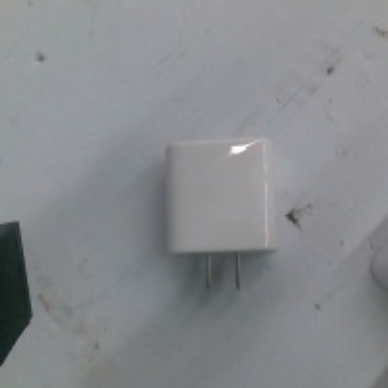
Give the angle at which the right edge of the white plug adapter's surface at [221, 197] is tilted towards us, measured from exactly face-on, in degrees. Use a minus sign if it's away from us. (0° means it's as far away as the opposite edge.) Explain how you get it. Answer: Normal (right, down, forward): x=-0.07, y=-0.19, z=-0.98
Result: 1
